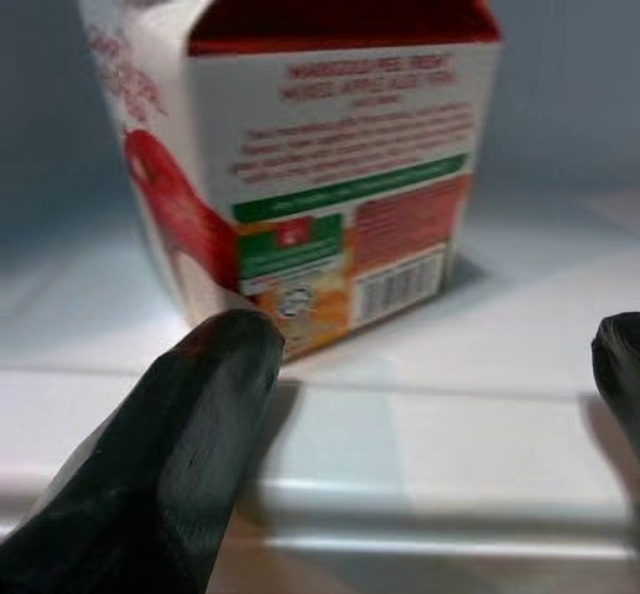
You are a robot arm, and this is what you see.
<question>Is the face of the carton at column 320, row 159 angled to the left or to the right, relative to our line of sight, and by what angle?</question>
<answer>29 degrees right</answer>
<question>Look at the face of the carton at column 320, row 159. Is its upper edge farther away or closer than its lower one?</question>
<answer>closer</answer>
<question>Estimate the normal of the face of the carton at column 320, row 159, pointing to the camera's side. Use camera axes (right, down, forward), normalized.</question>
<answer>x=0.47, y=0.53, z=-0.70</answer>
